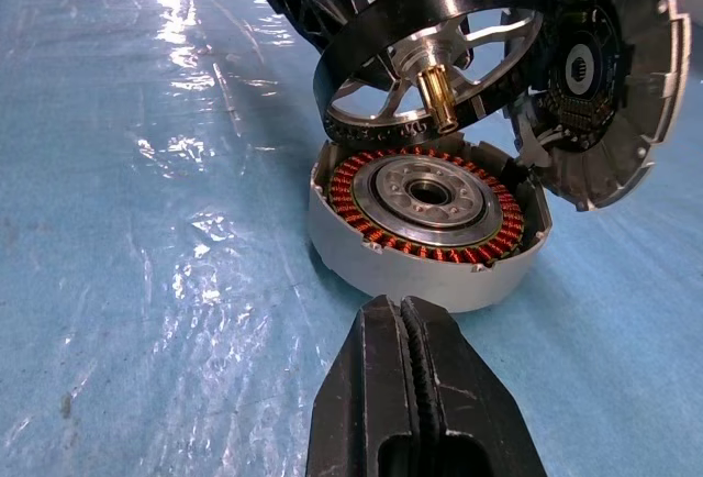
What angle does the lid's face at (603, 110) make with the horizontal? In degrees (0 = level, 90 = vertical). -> 79°
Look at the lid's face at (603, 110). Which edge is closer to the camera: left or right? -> right
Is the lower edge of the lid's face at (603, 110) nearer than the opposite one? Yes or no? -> no
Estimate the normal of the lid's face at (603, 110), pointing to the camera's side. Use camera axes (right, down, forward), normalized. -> (-0.97, 0.20, -0.11)
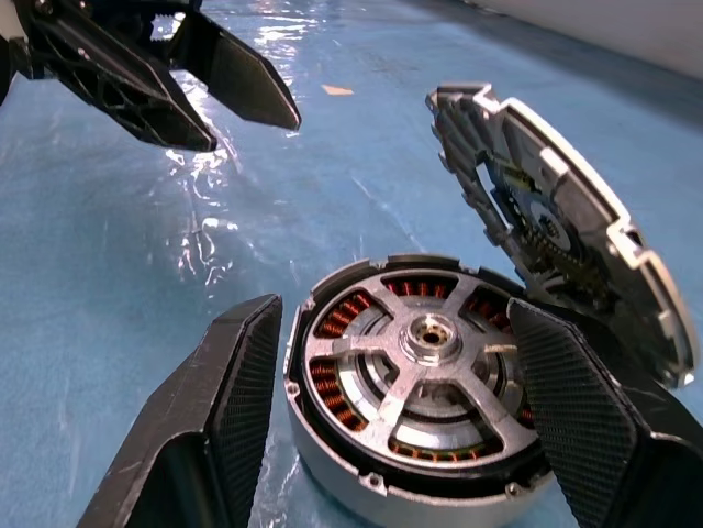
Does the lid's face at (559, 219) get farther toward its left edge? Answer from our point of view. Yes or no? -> yes
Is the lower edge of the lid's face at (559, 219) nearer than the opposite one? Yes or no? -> no
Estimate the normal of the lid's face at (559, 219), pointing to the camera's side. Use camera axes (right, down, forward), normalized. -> (-0.86, 0.51, 0.02)
